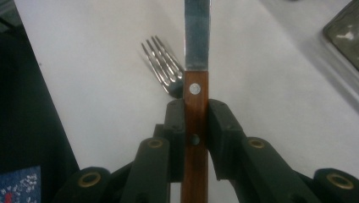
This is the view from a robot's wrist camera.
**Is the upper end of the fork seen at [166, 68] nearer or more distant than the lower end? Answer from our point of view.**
More distant

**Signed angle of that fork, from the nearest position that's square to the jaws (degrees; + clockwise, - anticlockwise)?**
-28

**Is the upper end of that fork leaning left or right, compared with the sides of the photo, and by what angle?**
24 degrees left

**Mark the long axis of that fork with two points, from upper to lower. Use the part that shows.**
[151, 37] and [179, 98]

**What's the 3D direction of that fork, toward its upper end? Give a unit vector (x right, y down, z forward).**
x=-0.39, y=-0.87, z=0.29

